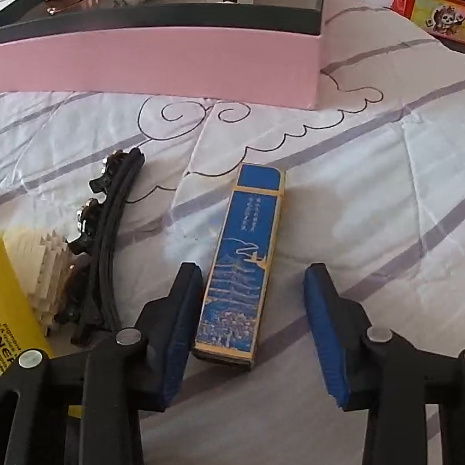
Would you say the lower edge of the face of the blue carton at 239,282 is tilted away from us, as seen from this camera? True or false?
False.

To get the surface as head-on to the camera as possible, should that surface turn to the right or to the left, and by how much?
Turn it to the right by 1°.

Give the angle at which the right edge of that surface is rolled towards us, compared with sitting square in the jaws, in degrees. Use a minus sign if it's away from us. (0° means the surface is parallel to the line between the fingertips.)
0

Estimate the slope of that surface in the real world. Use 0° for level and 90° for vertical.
3°.

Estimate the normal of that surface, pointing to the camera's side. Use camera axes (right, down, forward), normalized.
[-0.04, -0.48, -0.87]

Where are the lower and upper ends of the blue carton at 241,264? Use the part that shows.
220,362 and 262,165

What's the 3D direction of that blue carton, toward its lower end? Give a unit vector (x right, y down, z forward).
[-0.21, 0.86, -0.47]

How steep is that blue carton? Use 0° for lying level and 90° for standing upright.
2°.

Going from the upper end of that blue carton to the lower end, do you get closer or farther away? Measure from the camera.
Closer.

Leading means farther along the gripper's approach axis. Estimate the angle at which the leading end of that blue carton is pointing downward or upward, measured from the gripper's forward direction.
Upward by 39°.

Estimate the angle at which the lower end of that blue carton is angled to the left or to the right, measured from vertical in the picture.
To the left by 12°.

